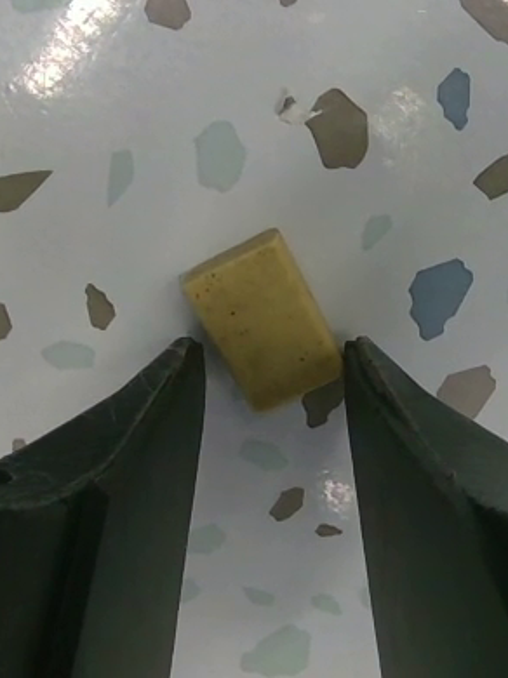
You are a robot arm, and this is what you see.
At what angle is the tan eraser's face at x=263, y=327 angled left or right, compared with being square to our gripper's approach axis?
3 degrees left
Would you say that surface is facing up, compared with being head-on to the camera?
No
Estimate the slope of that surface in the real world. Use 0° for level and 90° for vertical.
4 degrees
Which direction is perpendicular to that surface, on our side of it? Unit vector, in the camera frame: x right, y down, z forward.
[-0.07, 0.32, -0.95]
